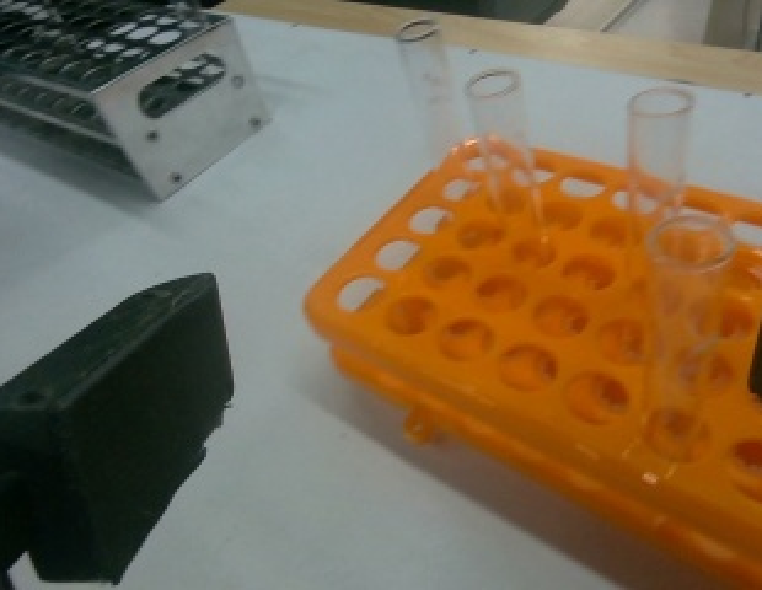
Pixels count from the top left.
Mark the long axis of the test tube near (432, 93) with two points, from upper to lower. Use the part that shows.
(413, 19) and (450, 161)
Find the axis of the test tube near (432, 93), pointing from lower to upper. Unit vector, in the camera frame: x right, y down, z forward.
[-0.29, -0.51, -0.81]
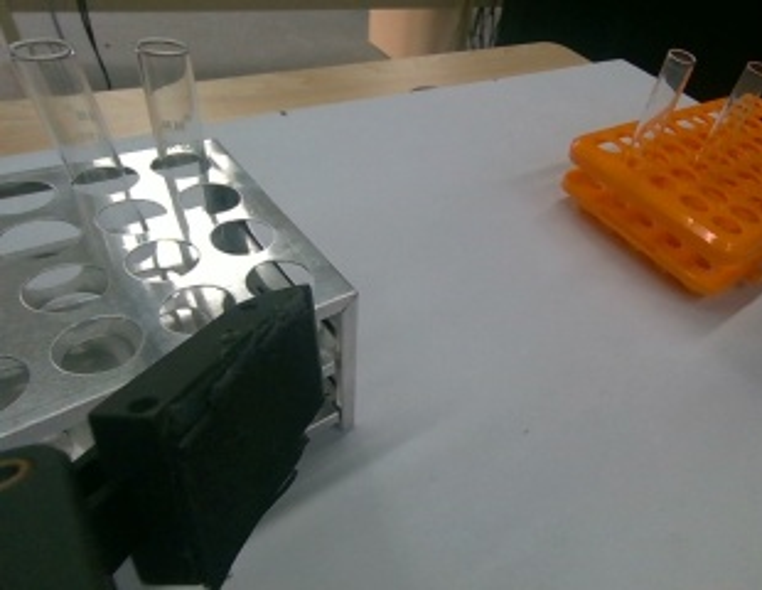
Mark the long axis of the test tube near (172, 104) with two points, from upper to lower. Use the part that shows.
(160, 39) and (182, 165)
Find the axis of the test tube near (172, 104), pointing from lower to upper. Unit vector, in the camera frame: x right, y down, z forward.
[0.07, -0.74, -0.67]
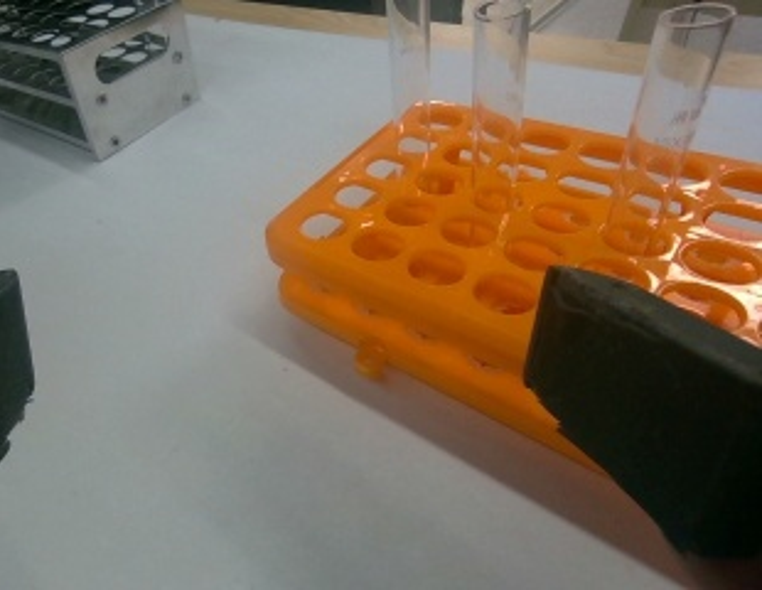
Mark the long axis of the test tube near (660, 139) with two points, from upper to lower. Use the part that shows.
(702, 4) and (627, 254)
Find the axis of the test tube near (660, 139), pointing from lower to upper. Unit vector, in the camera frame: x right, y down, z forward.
[-0.10, -0.67, -0.73]
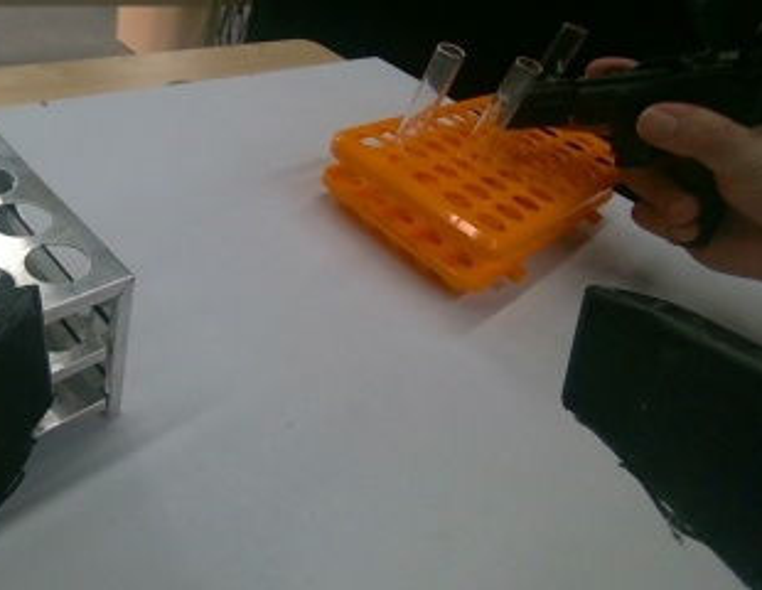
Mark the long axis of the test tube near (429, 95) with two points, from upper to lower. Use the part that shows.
(455, 44) and (405, 141)
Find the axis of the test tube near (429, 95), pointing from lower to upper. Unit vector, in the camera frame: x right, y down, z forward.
[0.36, -0.56, -0.74]
